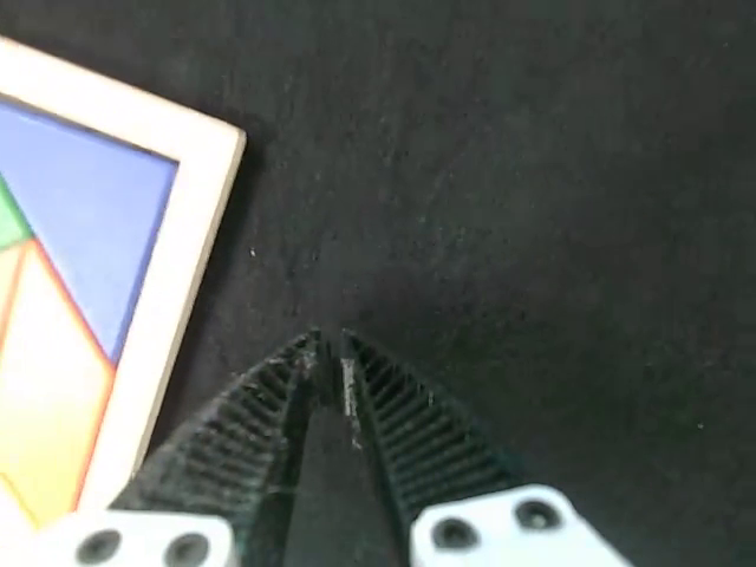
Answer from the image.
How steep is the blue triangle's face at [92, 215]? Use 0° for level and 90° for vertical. 1 degree.
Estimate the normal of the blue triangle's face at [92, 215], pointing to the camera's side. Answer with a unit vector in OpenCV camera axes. [0.03, 0.17, -0.99]
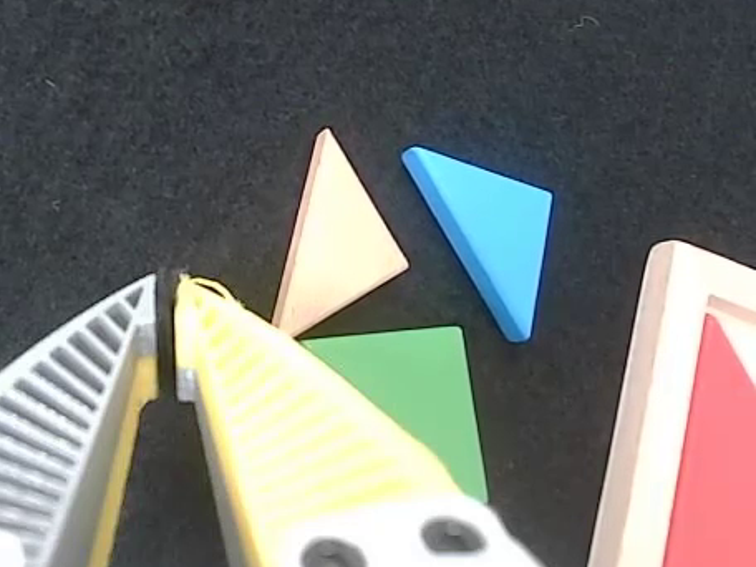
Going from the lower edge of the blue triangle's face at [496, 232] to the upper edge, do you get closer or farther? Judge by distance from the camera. Farther.
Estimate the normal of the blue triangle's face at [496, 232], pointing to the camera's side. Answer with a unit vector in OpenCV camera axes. [0.31, -0.10, -0.94]
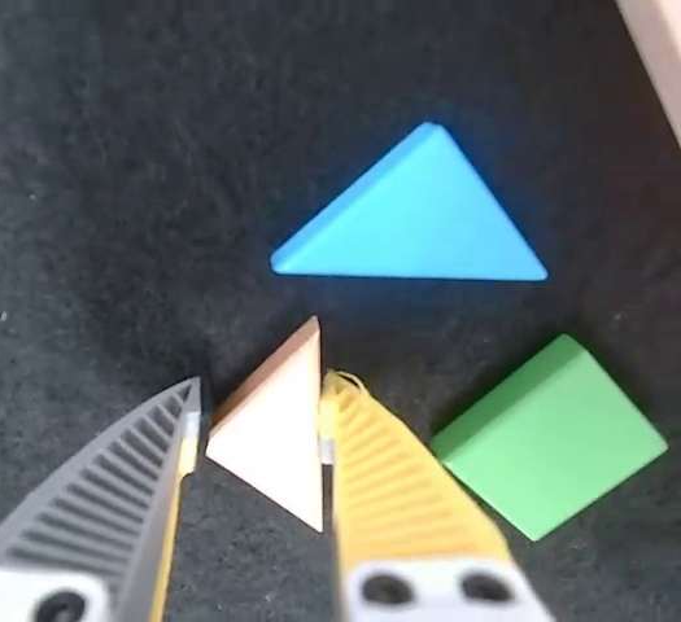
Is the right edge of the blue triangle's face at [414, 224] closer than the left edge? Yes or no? No.
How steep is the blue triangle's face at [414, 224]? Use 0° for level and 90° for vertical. 5 degrees.
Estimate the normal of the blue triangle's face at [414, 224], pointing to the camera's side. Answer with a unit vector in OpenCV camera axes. [0.22, 0.51, -0.83]
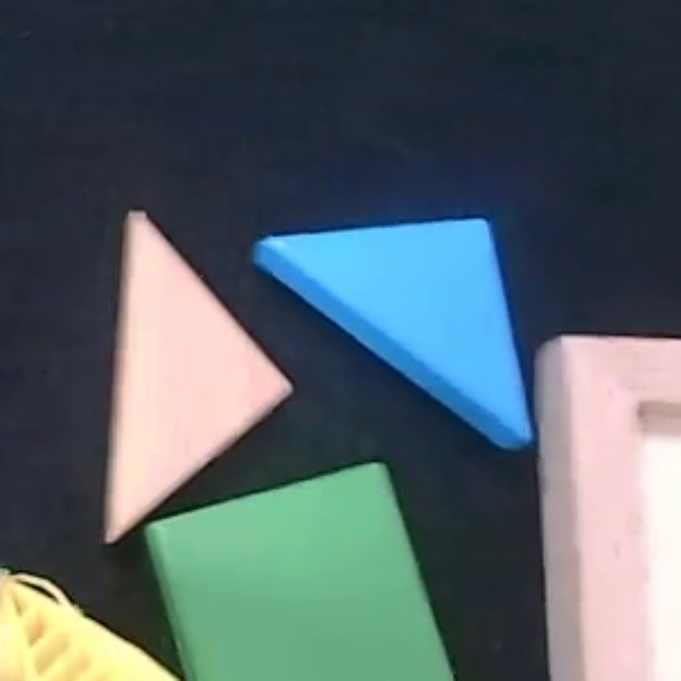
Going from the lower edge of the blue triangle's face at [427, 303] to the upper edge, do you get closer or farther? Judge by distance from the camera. Farther.
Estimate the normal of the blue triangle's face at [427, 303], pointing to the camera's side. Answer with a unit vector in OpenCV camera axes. [0.27, -0.24, -0.93]
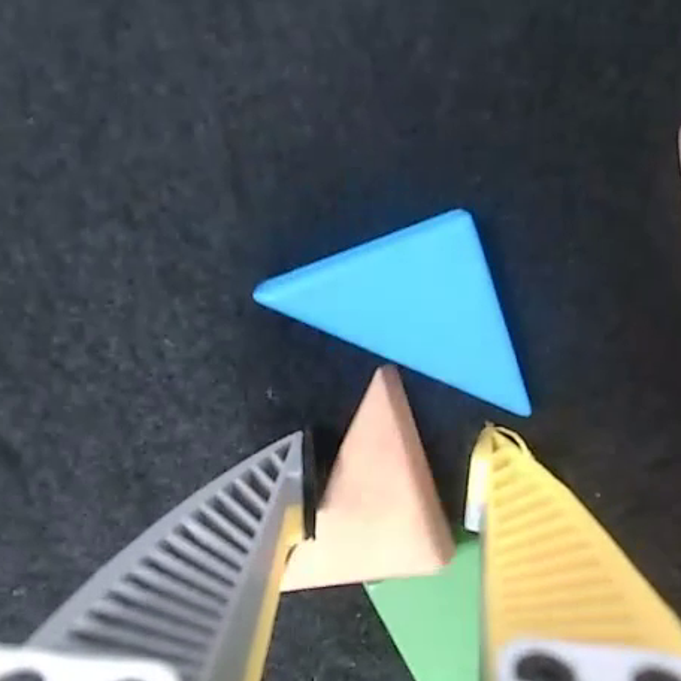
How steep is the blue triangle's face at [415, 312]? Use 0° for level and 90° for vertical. 3 degrees.
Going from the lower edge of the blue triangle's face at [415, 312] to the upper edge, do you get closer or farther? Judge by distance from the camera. Closer.
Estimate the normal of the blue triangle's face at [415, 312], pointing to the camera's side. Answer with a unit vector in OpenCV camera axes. [-0.05, 0.40, -0.92]
